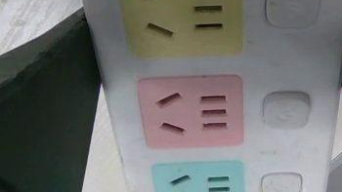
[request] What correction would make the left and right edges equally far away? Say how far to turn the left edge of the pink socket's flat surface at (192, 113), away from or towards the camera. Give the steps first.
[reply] Normal (right, down, forward): (-0.08, 0.68, -0.73)
Result: turn it towards the camera by 3°
